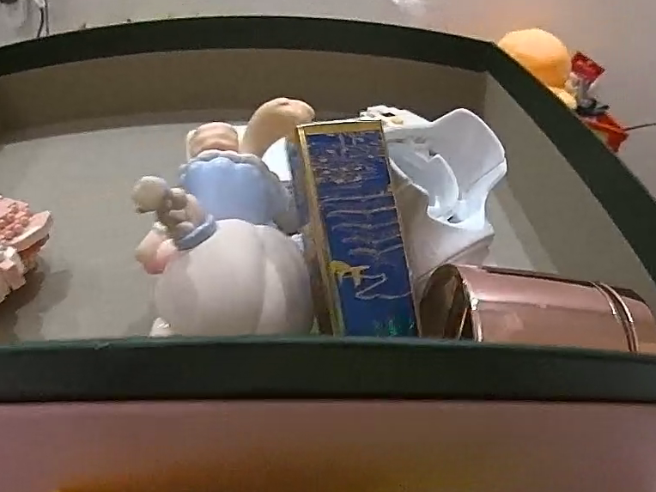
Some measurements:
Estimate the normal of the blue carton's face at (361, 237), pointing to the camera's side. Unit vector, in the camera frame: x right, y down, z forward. (0.21, -0.15, -0.97)
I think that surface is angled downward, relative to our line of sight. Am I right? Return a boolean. false
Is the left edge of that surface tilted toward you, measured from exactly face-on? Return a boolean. true
